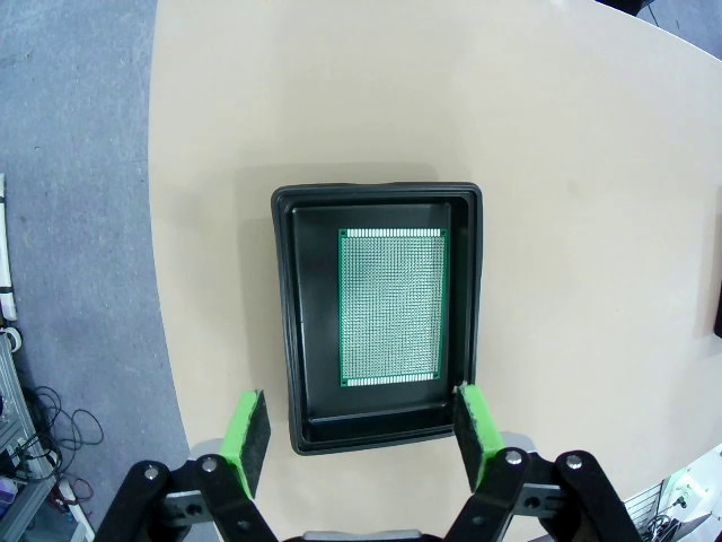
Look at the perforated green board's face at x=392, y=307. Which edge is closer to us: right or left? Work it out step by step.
Normal (right, down, forward): x=0.15, y=0.19, z=-0.97
Result: left
